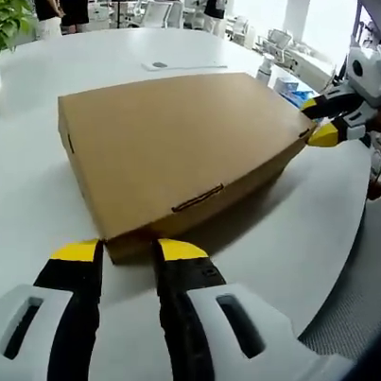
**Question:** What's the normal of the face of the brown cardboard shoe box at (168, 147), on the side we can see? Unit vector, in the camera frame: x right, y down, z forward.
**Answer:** [0.26, -0.53, -0.81]

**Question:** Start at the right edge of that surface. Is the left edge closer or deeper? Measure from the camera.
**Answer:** Closer

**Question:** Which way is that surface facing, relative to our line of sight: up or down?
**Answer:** Up

